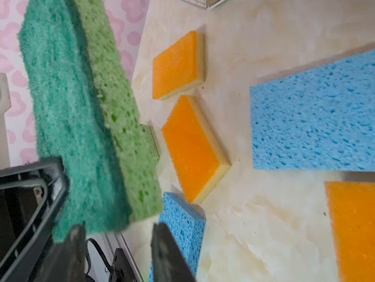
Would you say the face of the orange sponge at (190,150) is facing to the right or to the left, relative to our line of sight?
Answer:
Left
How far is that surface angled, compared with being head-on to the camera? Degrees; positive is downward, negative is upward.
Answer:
-9
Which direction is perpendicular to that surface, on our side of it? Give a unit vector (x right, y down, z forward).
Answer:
(-0.78, -0.11, -0.61)
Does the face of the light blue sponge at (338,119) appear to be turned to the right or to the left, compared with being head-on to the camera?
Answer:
Left
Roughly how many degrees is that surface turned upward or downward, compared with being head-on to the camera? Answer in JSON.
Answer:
{"direction": "up", "degrees": 8}
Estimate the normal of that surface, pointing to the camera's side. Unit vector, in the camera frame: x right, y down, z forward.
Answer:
(-0.82, -0.10, -0.56)
